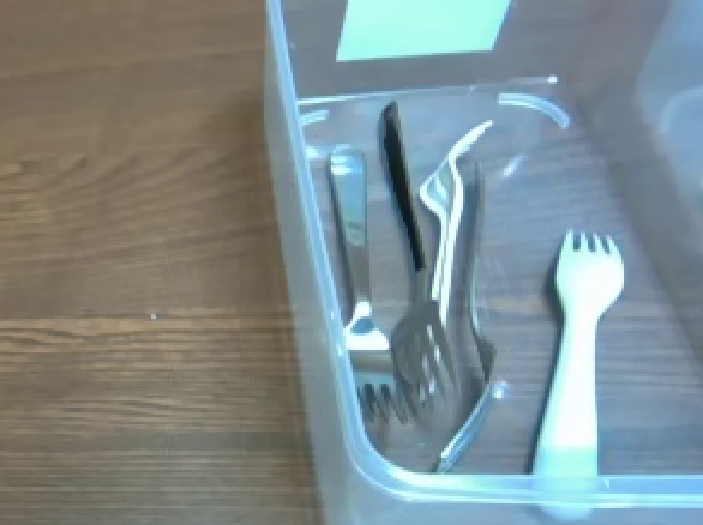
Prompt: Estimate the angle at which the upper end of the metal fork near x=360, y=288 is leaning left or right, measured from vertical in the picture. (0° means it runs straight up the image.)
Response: 7° left.

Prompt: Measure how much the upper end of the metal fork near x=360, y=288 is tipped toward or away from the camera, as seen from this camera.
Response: 42° away.

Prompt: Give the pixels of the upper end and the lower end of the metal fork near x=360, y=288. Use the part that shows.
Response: x=343, y=147 and x=377, y=423

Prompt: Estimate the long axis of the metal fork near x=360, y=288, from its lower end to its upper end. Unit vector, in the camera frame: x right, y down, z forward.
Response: [-0.11, -0.73, 0.67]

